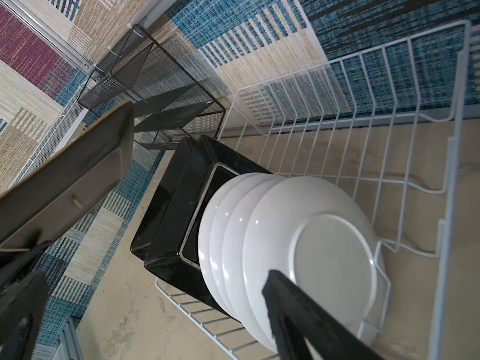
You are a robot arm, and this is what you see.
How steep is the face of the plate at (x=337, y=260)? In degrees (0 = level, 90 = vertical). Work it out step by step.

Normal (right, down, forward): [0.54, -0.14, -0.83]
Up: [-0.52, -0.48, -0.71]
Result: 68 degrees

